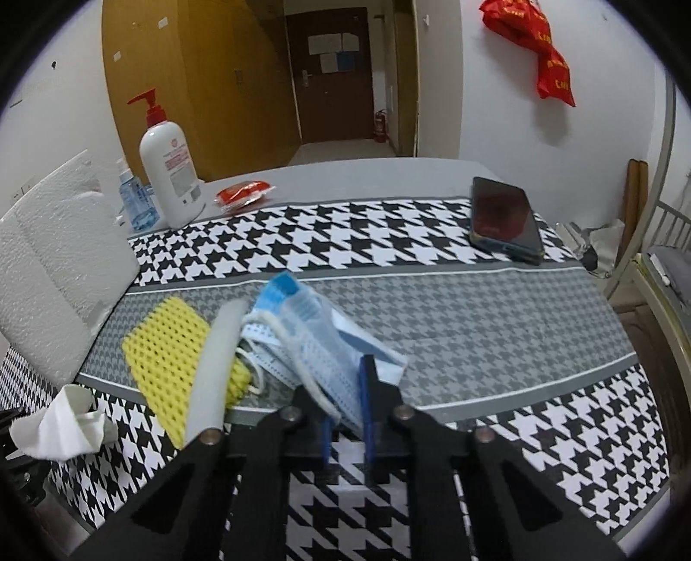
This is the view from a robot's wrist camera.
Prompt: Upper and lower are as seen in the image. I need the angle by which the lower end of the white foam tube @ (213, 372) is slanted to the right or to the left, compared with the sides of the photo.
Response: Left by 14°.

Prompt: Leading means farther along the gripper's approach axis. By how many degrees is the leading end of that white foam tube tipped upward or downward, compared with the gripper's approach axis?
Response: Up by 33°.

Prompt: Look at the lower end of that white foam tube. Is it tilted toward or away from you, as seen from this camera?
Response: Toward.

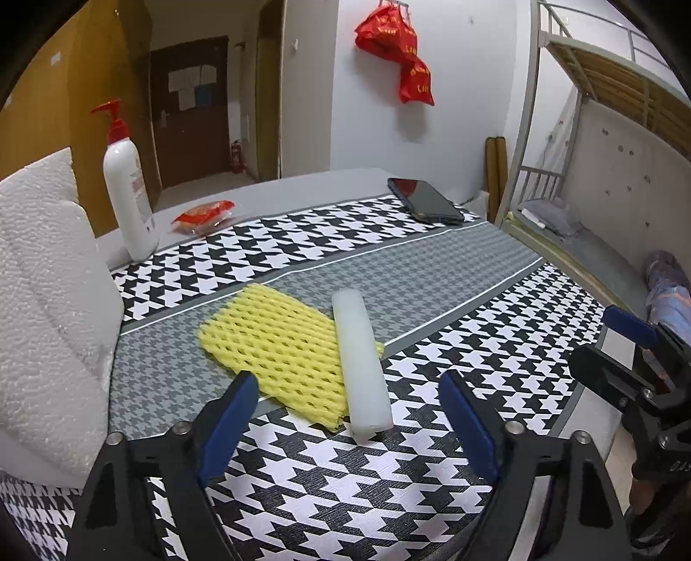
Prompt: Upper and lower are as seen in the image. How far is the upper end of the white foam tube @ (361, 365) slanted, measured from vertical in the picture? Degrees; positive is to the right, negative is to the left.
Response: -10

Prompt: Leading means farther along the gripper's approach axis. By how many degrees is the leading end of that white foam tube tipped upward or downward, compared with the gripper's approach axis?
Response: Up by 29°.

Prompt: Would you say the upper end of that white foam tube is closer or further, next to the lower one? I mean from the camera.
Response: Further.

